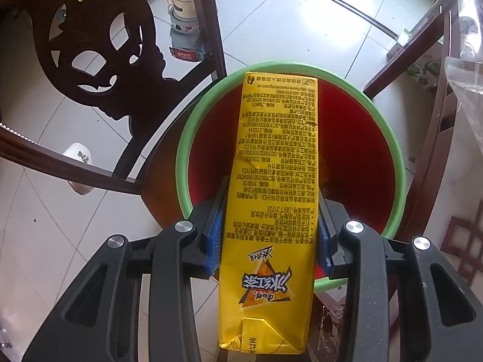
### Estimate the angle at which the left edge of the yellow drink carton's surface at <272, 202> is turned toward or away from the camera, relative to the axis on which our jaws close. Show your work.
Normal (right, down, forward): (-0.11, -0.15, -0.98)
Line between the fingertips: (0.99, 0.02, -0.11)
Result: 0 degrees

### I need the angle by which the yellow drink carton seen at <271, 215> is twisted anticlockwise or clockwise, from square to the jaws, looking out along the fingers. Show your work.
Ends: upper <281, 73>; lower <259, 353>
Axis, lower to upper (right, down, forward): (0.11, -0.98, 0.14)
Fingers: (0.10, -0.48, 0.87)
Result: 6 degrees clockwise

